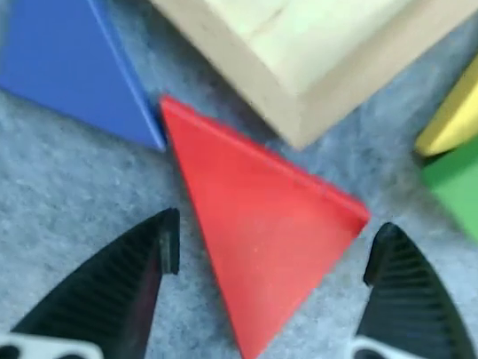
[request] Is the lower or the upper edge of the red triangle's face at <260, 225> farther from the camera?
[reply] lower
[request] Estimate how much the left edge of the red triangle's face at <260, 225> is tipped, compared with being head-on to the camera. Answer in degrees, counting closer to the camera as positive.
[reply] 7
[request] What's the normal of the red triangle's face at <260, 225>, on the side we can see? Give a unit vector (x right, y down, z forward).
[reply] [0.06, 0.42, -0.91]
